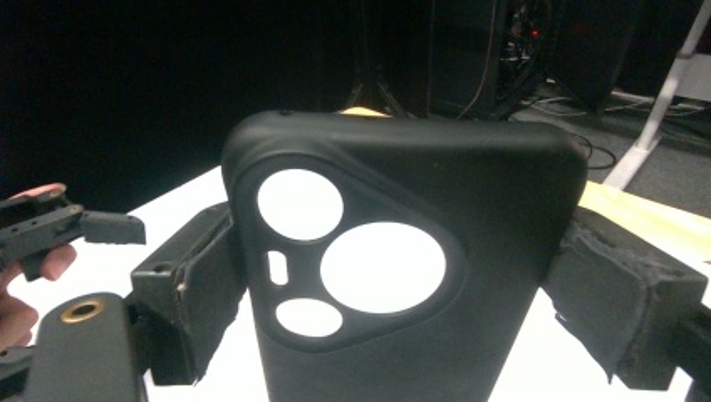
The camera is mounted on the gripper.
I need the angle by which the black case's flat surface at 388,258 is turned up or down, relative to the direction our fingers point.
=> 8° down
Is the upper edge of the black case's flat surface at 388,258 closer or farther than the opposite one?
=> closer
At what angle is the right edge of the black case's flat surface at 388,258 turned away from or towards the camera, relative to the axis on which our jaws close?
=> 0°
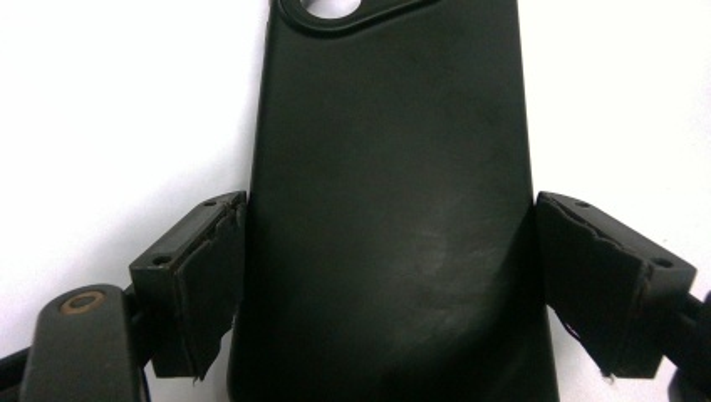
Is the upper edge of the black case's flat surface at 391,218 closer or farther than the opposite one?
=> farther
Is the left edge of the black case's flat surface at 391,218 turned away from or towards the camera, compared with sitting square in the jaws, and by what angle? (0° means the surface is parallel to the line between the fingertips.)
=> 0°
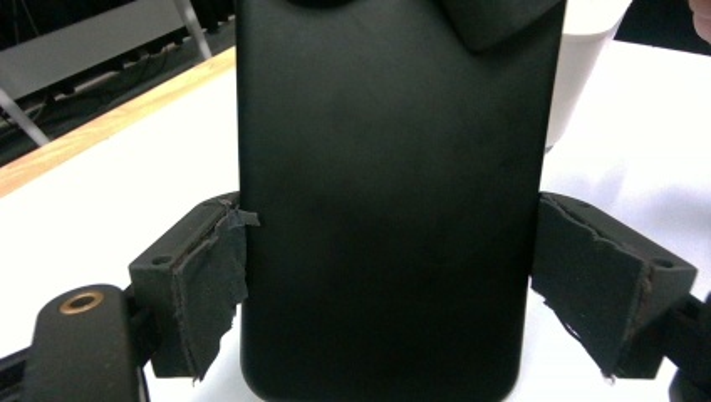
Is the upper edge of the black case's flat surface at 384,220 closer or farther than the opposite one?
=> closer
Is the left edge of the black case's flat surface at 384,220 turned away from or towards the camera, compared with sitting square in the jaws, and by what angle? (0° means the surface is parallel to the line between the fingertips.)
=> 3° away
